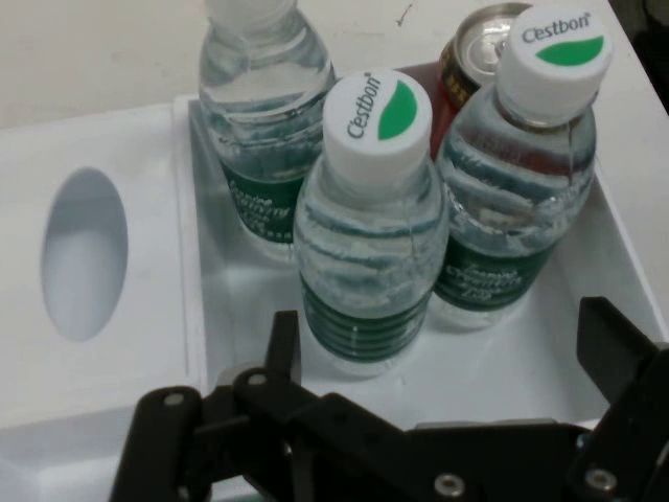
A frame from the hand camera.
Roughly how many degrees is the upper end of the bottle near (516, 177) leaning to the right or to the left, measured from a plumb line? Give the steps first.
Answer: Ends: upper (564, 6); lower (473, 332)
Axis, lower to upper (right, down, forward): x=-0.04, y=-0.60, z=-0.80
Up: x=-0.04, y=-0.44, z=-0.89
Result: 5° left
